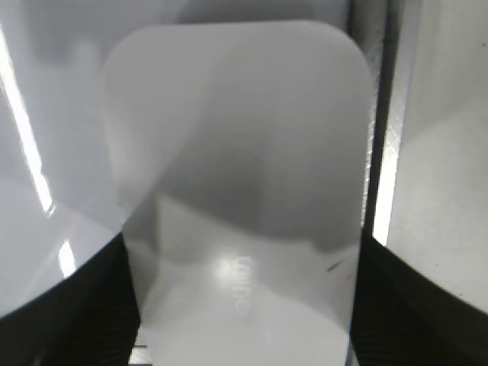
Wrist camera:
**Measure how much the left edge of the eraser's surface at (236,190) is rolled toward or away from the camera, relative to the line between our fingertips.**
Away from the camera by 4 deg

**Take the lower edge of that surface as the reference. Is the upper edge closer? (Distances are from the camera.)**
Yes

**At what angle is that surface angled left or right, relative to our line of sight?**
Left by 4 deg

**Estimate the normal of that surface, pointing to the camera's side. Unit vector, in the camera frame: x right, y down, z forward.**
x=-0.04, y=0.39, z=-0.92

